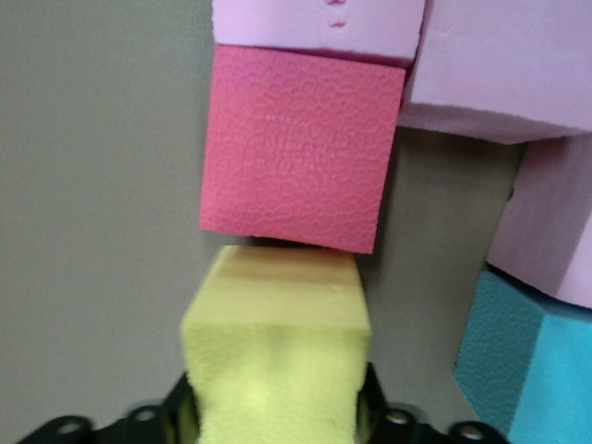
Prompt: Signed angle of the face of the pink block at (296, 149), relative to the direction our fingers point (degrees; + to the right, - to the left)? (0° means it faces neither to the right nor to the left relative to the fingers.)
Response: -2

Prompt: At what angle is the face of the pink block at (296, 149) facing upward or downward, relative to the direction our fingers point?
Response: 8 degrees downward

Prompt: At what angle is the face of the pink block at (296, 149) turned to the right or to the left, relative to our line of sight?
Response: 3 degrees to the left

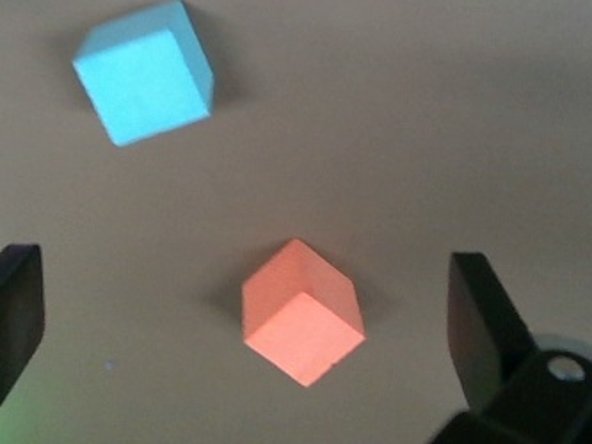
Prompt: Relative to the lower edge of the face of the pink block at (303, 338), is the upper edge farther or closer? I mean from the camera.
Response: Closer

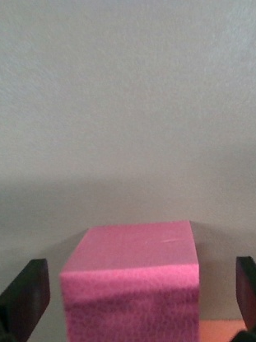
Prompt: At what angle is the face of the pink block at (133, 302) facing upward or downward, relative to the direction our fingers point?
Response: 1 degree upward

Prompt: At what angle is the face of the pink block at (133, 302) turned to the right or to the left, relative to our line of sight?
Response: 5 degrees to the left

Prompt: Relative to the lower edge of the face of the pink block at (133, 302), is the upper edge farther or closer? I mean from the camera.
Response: Closer

